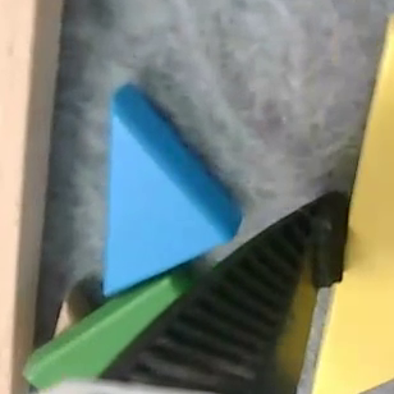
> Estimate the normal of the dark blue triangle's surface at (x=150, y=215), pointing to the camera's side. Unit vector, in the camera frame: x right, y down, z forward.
x=-0.33, y=0.57, z=-0.75
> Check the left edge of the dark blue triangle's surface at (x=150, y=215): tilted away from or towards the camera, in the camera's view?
away
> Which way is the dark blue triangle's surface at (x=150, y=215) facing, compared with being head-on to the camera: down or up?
down
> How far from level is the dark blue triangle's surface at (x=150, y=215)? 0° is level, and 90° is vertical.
2 degrees
